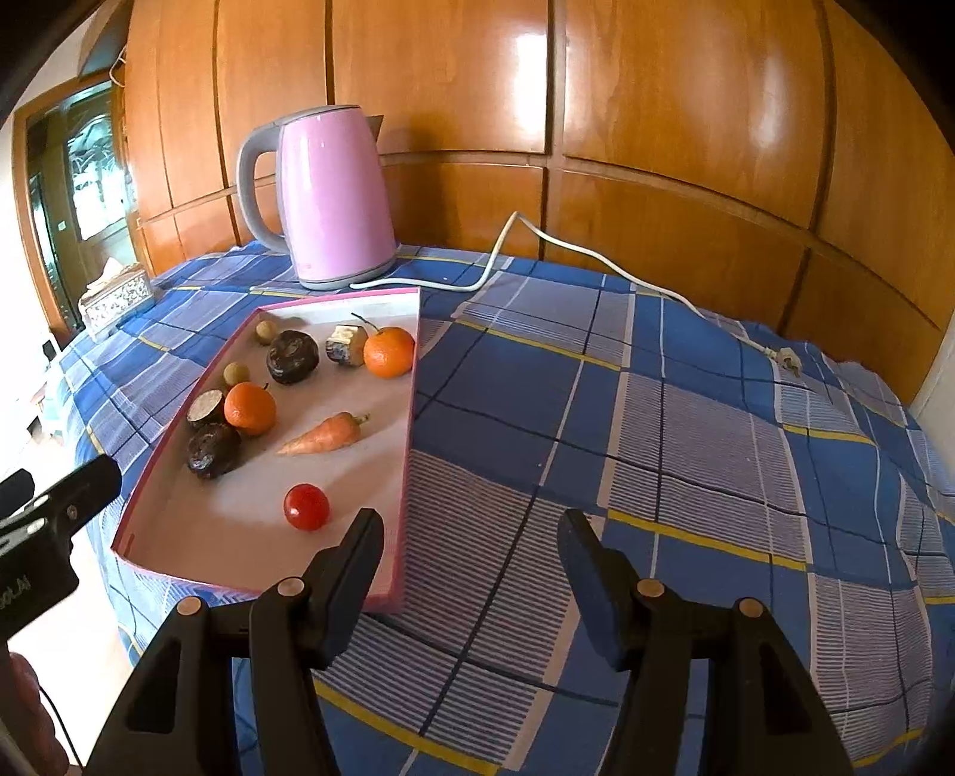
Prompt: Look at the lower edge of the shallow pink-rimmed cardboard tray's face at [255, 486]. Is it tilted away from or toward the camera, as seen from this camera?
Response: toward

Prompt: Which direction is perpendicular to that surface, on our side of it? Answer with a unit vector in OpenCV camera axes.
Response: (0.00, -0.78, -0.63)

